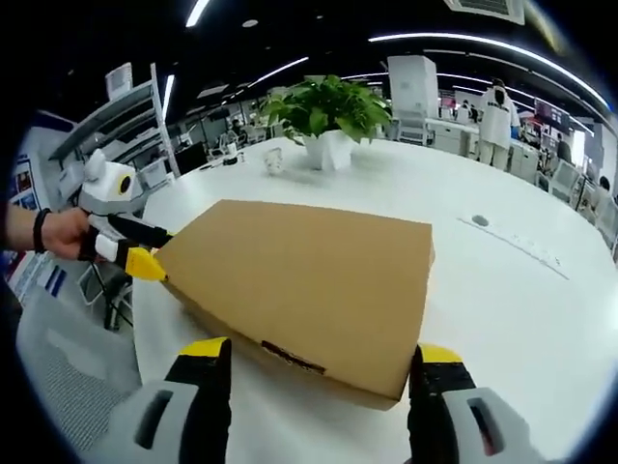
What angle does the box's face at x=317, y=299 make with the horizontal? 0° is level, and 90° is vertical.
2°
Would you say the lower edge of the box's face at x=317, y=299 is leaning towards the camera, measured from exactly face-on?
yes
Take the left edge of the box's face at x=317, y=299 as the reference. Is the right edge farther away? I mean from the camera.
no
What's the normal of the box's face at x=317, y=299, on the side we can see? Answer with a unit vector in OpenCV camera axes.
[-0.17, -0.80, -0.58]
